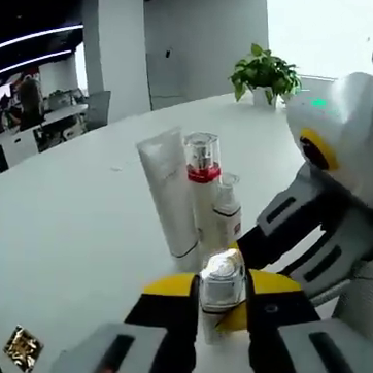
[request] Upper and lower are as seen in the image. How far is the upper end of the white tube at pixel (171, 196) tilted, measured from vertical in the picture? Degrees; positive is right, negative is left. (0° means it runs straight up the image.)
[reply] -12
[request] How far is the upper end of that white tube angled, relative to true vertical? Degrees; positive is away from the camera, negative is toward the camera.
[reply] 3
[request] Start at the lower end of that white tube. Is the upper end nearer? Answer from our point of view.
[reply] Yes
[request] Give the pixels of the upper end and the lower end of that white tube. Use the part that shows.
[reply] (159, 131) and (186, 260)
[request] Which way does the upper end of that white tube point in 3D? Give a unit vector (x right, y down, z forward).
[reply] x=-0.15, y=-0.87, z=-0.47
